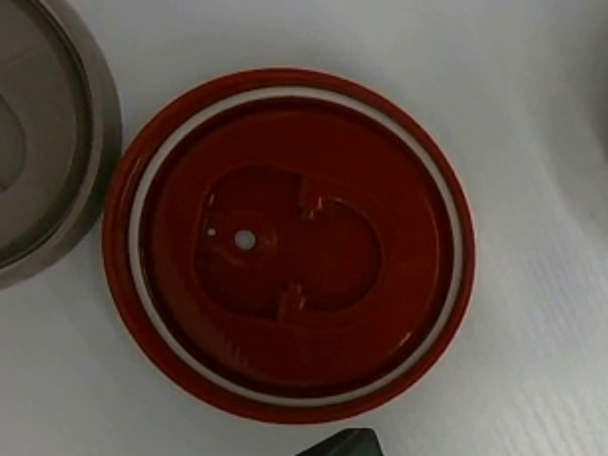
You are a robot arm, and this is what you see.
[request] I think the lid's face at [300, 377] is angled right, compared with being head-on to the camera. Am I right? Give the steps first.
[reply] Normal (right, down, forward): (-0.14, 0.00, -0.99)
Result: No
